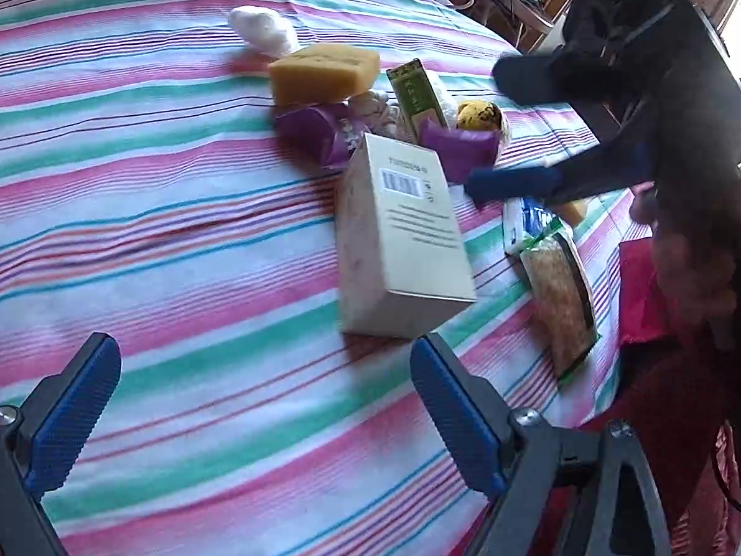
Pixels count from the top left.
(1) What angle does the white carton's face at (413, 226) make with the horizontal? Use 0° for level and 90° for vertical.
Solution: 4°
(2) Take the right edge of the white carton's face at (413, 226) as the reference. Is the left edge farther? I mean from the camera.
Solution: No
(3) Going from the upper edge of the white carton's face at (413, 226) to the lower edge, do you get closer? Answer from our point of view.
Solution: Yes
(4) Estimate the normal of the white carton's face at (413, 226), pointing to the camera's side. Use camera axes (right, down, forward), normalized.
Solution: [0.41, -0.43, -0.80]
